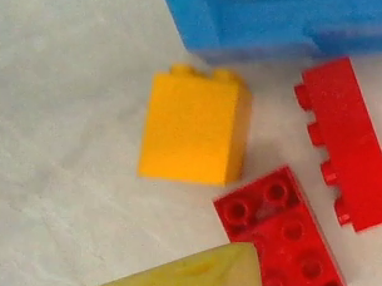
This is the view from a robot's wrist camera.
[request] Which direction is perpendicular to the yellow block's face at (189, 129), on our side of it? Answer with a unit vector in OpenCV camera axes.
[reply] [-0.30, -0.02, -0.95]
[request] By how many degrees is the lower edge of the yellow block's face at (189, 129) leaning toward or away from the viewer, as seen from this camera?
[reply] toward by 3°
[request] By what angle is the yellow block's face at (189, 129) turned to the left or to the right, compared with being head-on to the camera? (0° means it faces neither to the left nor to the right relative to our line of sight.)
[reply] left by 18°
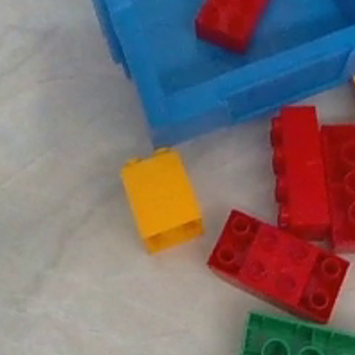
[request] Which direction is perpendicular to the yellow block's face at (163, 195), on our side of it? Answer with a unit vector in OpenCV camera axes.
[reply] [-0.08, -0.33, -0.94]
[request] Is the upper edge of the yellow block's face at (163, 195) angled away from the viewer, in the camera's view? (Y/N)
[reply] Y
